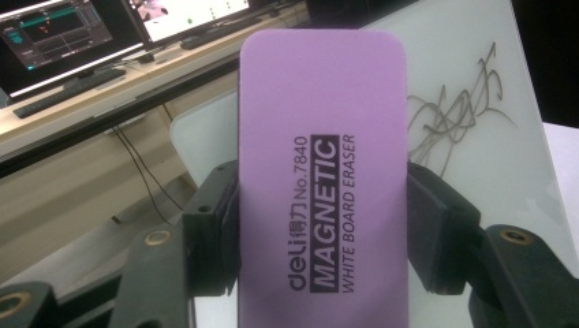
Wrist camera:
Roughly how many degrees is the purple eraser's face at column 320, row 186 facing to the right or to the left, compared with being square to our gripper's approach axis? 1 degree right.
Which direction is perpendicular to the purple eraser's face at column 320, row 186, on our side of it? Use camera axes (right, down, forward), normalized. [0.02, 0.04, -1.00]
